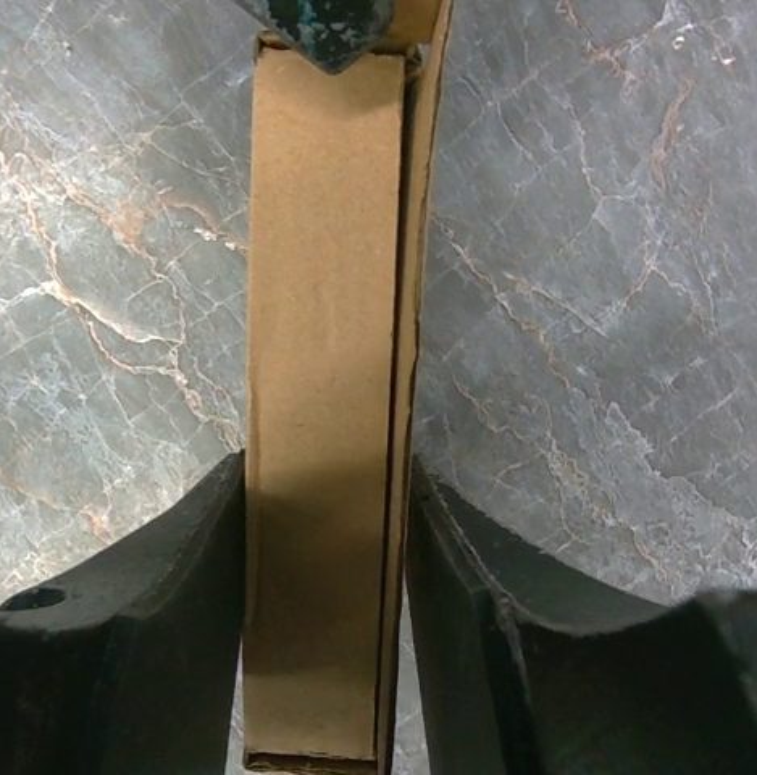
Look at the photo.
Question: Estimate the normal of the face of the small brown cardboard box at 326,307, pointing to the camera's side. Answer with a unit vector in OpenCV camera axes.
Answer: x=-0.07, y=0.18, z=-0.98

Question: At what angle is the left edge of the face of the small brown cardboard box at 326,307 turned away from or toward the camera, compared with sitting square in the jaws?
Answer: 7 degrees away.

